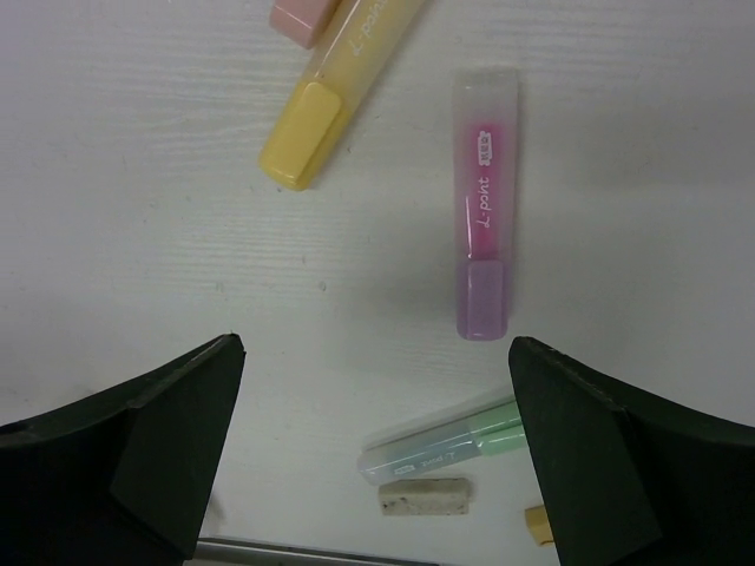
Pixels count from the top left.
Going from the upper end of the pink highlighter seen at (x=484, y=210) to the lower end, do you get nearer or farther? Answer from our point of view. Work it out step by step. Ends: lower (x=482, y=340); upper (x=486, y=70)
Axis, upper to lower (right, down, forward): [0.07, 0.92, 0.39]
Result: Farther
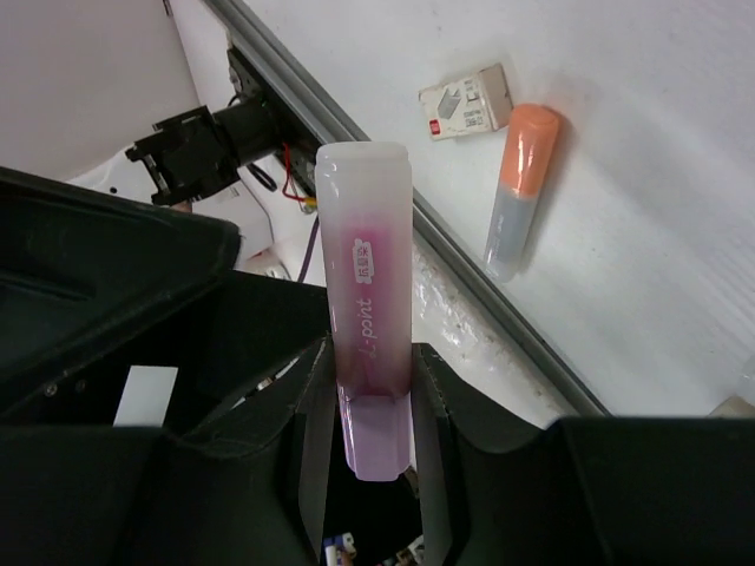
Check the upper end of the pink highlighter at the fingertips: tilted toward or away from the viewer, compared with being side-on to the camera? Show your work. Ends: upper (x=368, y=142); lower (x=377, y=481)
Axis, lower to upper (right, down, forward): [-0.02, -0.87, -0.49]
Result: Toward
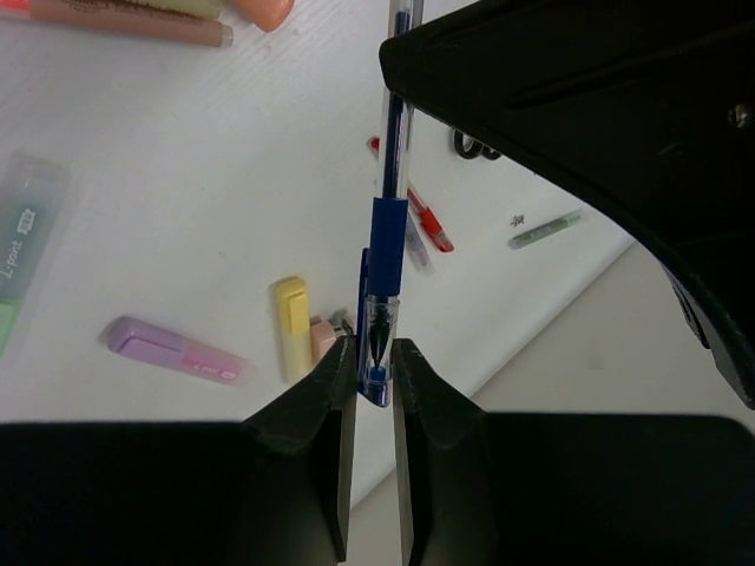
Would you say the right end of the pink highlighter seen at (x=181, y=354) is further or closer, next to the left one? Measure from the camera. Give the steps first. Ends: right (x=248, y=375); left (x=109, y=332)
Axis, left to right (right, down, forward): [0.47, 0.37, 0.80]
Result: Further
